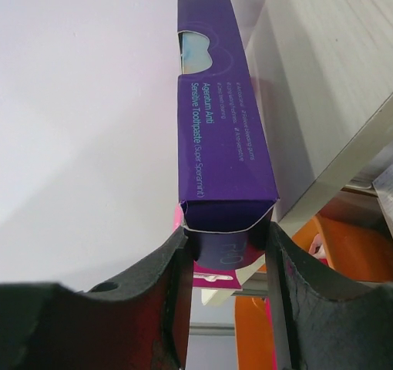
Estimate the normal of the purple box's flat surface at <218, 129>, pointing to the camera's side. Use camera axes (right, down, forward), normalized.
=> [-0.02, -0.61, -0.79]
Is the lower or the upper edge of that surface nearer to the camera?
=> The lower edge.
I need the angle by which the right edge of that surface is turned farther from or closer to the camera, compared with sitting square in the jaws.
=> 5° farther from the camera.
